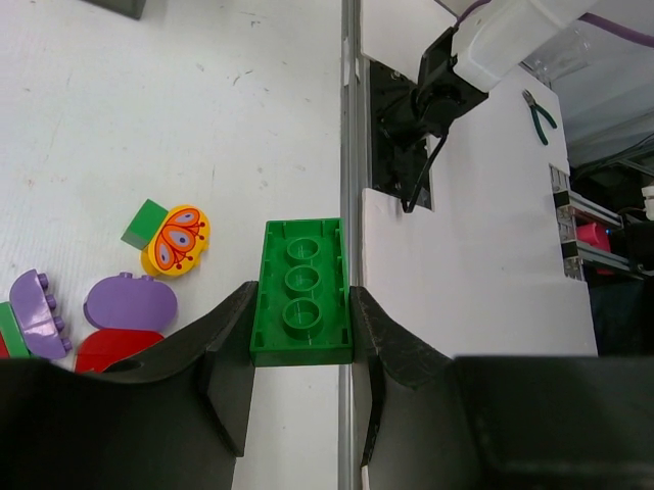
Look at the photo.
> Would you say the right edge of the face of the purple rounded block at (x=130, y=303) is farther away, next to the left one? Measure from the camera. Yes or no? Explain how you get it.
Normal (right, down, forward): (0.58, -0.24, -0.78)
Result: Yes
